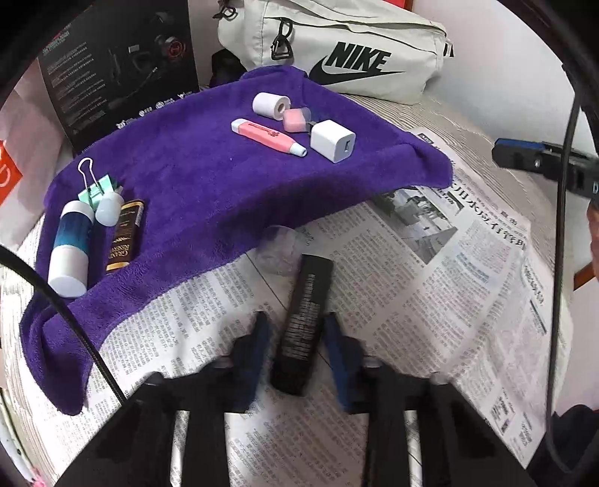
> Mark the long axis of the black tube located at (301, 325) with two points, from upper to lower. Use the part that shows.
(318, 256) and (284, 393)
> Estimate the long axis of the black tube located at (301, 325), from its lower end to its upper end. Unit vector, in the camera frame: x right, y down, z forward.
[0.23, -0.83, 0.51]
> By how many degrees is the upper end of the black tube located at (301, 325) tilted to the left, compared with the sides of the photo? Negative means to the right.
-14
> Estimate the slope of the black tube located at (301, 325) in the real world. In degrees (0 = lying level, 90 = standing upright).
1 degree
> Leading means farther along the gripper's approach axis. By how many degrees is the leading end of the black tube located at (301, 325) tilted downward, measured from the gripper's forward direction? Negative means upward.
-48
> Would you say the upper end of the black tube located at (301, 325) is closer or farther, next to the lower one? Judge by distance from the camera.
Farther
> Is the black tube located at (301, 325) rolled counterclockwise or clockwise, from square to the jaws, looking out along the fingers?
Clockwise
